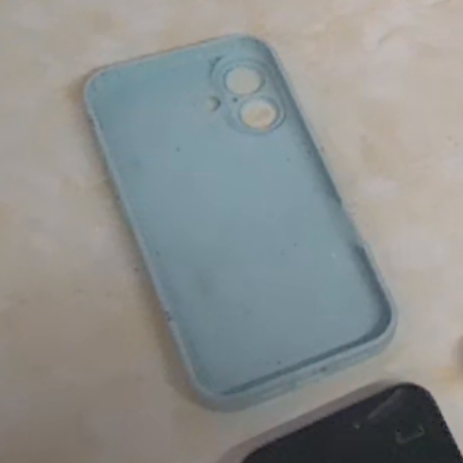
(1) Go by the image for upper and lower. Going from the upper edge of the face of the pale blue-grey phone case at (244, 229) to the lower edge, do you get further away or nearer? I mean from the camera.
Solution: Nearer.
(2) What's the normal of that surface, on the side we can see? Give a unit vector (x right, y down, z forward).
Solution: [-0.07, -0.53, -0.85]
